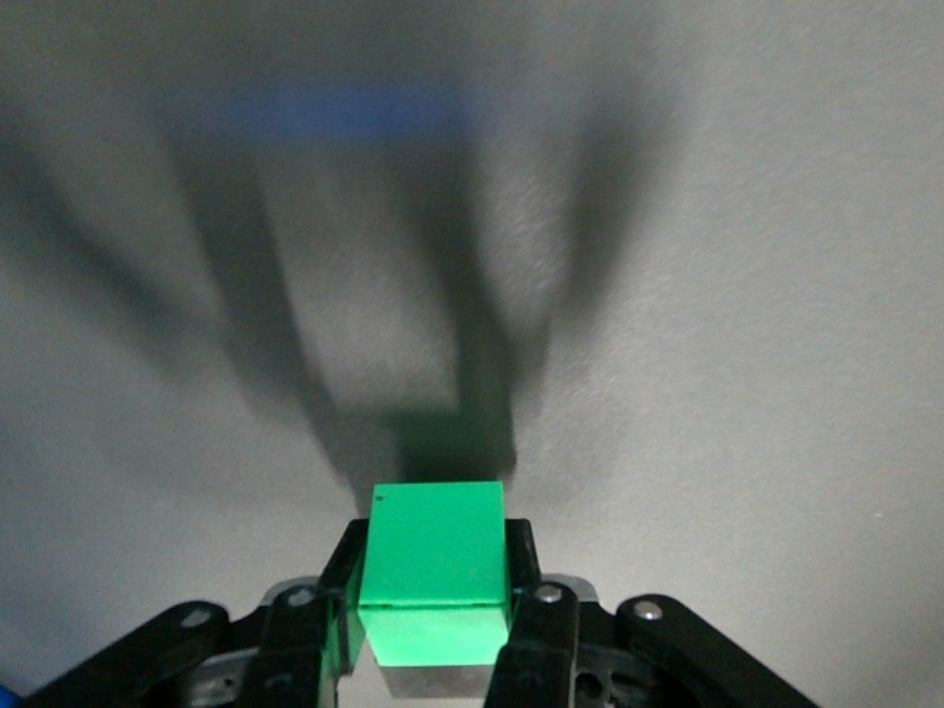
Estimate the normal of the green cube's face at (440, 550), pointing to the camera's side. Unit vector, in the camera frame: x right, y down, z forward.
(-0.04, -0.74, -0.67)
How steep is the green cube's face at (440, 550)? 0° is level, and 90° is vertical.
88 degrees.
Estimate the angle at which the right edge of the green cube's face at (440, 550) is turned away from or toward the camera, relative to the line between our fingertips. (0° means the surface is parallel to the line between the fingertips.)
1 degree toward the camera.
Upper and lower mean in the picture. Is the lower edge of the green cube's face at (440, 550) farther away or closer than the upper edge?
Closer.
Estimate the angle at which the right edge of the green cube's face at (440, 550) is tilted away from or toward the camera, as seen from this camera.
5 degrees toward the camera.
